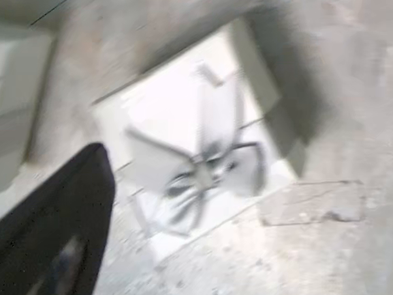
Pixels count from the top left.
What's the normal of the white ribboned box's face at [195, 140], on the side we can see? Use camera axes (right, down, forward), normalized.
x=-0.32, y=0.28, z=-0.90
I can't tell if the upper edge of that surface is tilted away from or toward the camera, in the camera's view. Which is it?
Toward
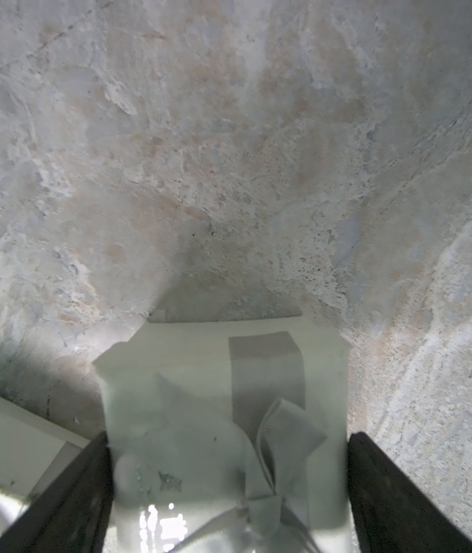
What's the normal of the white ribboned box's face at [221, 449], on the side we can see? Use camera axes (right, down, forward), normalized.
x=0.04, y=0.04, z=-1.00
